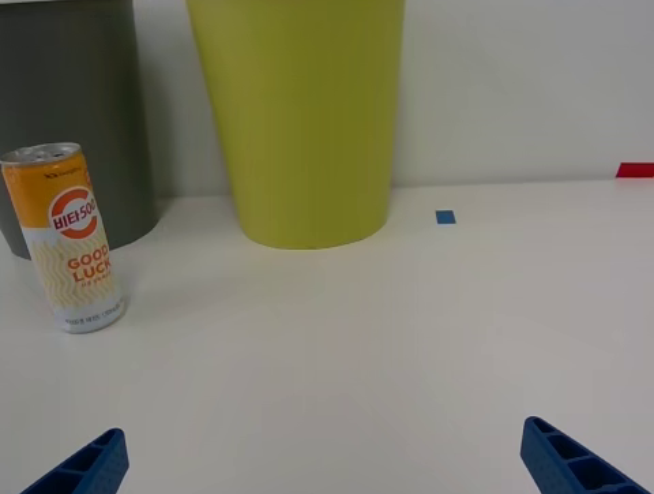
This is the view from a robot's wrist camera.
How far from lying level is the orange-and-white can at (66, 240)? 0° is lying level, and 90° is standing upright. 89°
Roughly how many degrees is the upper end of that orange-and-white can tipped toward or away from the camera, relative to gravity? 0°
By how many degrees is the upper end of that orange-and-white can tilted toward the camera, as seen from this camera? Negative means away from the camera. 20
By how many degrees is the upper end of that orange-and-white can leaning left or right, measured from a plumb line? right by 1°
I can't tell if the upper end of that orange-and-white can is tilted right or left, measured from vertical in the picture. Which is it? left
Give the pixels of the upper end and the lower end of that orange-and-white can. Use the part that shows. (38, 145) and (93, 330)
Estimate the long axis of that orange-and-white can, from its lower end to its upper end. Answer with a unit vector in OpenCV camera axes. x=-0.05, y=-0.91, z=-0.41
